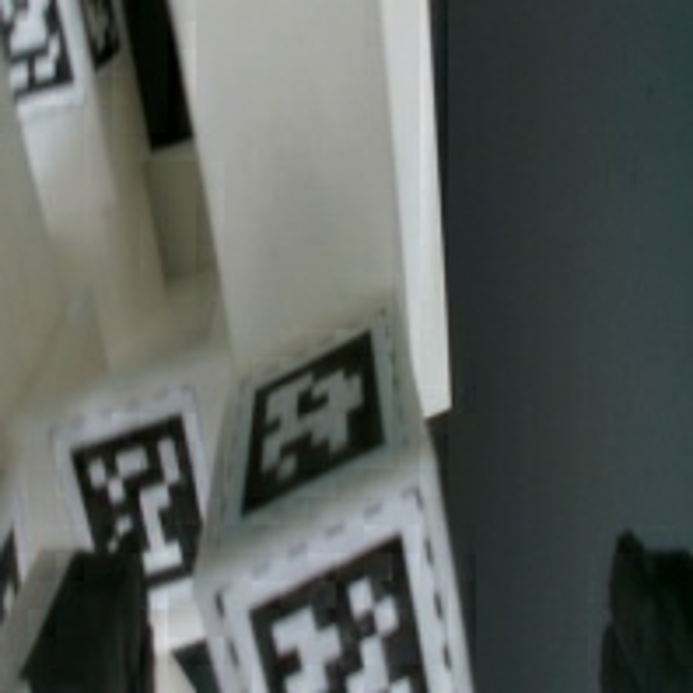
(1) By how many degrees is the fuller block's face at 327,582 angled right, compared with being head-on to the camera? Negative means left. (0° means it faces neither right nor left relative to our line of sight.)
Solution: 4
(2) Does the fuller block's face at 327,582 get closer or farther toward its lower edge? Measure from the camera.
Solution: farther
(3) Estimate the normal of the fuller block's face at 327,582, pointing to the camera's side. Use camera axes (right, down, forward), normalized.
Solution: [0.09, 0.40, -0.91]
